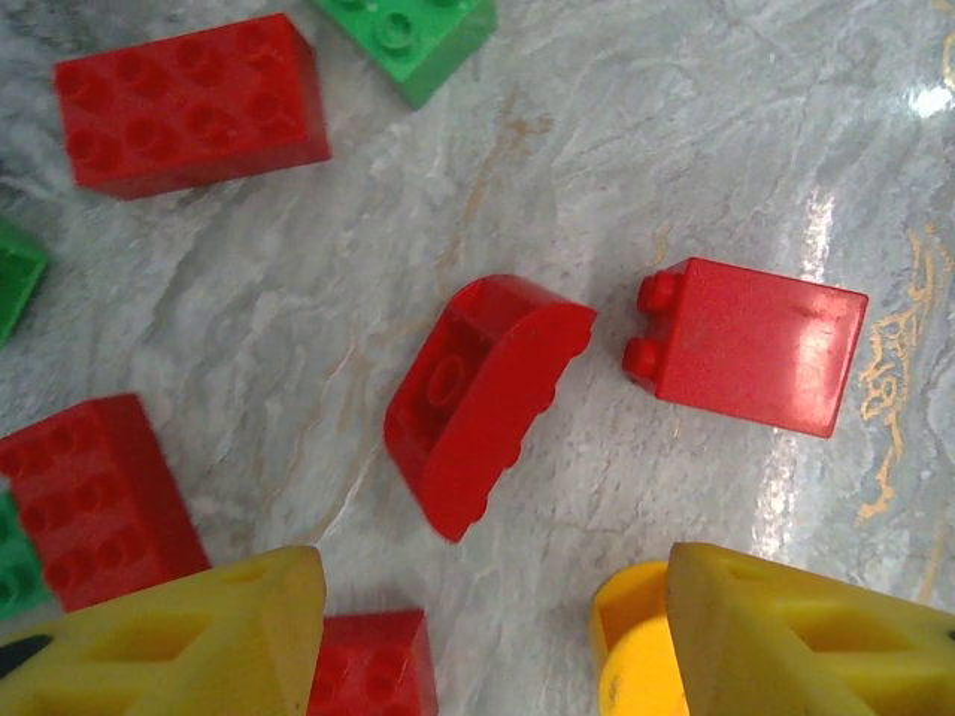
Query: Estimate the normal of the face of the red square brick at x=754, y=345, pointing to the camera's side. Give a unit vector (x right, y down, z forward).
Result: x=-0.11, y=0.07, z=-0.99
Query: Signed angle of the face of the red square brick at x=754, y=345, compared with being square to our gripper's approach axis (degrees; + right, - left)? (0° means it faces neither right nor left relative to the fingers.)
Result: -5
